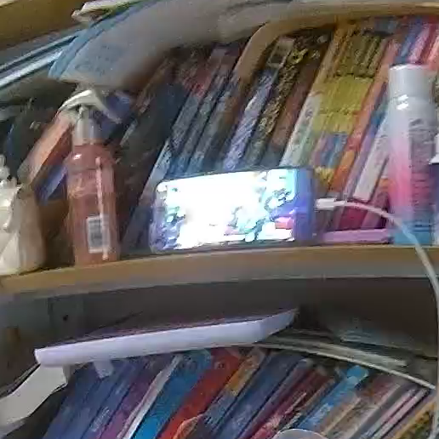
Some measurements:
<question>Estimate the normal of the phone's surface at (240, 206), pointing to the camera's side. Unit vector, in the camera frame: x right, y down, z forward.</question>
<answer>x=-0.35, y=-0.29, z=-0.89</answer>
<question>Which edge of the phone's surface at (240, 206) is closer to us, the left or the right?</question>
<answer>the right edge</answer>
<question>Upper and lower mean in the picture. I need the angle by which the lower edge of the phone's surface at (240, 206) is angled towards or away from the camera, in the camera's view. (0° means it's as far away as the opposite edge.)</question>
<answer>19° towards the camera</answer>
